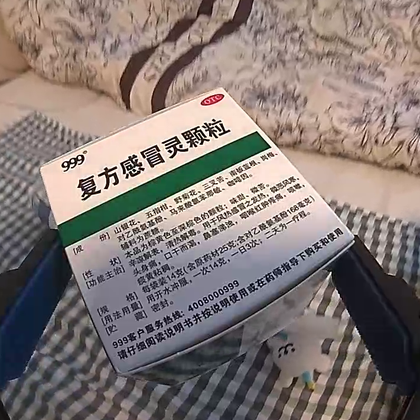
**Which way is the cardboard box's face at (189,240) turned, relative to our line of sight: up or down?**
Up

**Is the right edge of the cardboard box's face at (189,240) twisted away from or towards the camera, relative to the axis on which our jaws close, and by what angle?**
4 degrees towards

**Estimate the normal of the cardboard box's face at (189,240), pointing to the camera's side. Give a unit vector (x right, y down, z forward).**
x=-0.05, y=-0.49, z=-0.87

